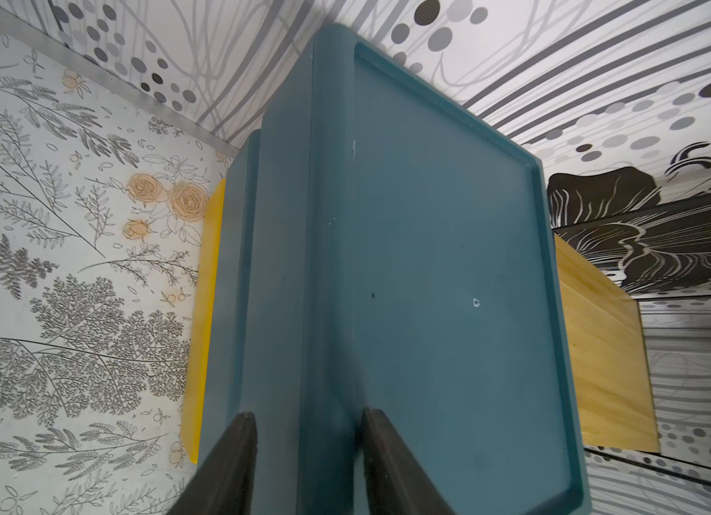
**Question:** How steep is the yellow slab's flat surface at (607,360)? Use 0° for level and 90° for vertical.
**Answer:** 0°

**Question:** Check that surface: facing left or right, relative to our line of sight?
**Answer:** Right

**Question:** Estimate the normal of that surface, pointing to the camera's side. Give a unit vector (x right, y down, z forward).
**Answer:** x=0.65, y=-0.18, z=-0.74

